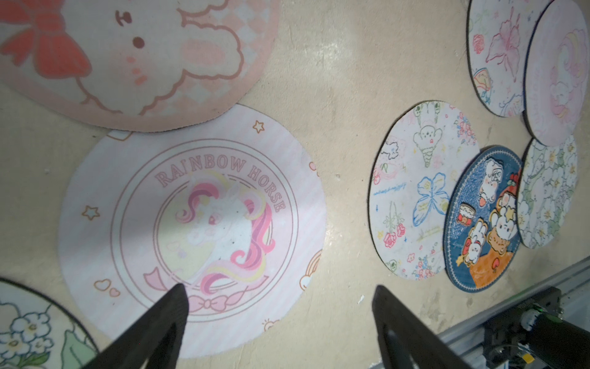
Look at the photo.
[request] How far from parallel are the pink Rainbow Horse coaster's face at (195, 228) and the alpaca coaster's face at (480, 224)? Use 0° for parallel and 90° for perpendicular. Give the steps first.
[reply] Normal (right, down, forward): [0.37, 0.15, -0.92]
Other normal: [0.40, 0.14, -0.91]
Result: 2 degrees.
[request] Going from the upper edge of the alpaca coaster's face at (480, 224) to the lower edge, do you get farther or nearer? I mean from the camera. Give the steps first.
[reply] Normal (right, down, forward): [0.40, 0.14, -0.91]
Result: Farther.
